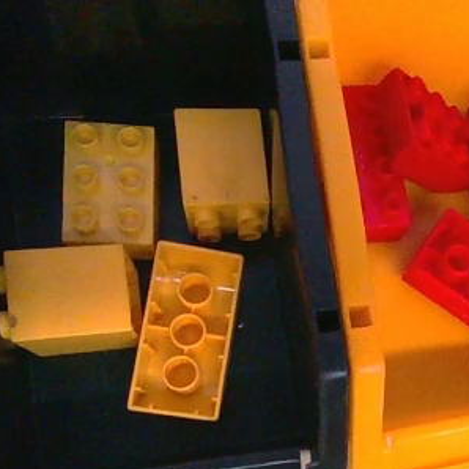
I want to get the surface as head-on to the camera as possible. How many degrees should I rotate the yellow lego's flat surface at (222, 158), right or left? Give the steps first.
Normal (right, down, forward): x=-0.02, y=-0.33, z=-0.94
Result: Turn it right by 2 deg
